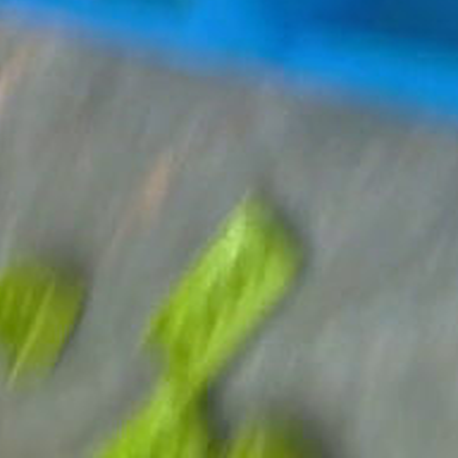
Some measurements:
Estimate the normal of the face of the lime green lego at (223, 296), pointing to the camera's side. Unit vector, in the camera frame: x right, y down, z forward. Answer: [-0.60, -0.07, -0.80]
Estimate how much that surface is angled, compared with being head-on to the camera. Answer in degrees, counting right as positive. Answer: -37
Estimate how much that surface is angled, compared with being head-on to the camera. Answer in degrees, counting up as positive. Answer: 1
